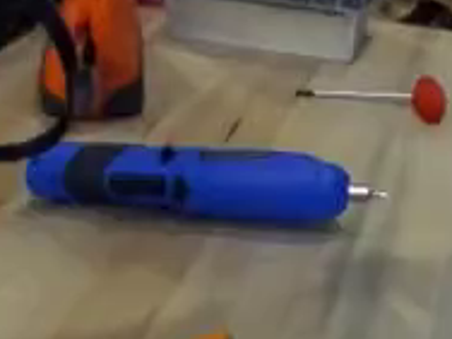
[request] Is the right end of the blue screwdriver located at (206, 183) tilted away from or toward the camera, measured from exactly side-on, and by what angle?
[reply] toward by 7 degrees
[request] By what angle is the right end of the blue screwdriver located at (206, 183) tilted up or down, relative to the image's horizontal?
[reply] down by 5 degrees
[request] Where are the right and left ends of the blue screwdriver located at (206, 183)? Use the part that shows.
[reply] (383, 198) and (27, 168)
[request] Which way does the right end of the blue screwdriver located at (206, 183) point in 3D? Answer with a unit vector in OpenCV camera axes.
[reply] x=0.99, y=0.08, z=-0.11
